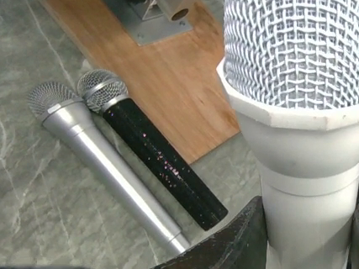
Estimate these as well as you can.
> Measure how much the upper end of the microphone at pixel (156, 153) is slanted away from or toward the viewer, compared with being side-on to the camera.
5 deg away.
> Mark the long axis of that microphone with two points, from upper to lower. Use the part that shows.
(86, 73) and (218, 223)
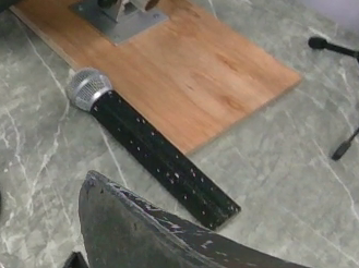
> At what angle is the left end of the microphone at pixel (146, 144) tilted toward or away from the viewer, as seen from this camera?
14 deg away.
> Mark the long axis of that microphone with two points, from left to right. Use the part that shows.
(73, 75) and (226, 221)
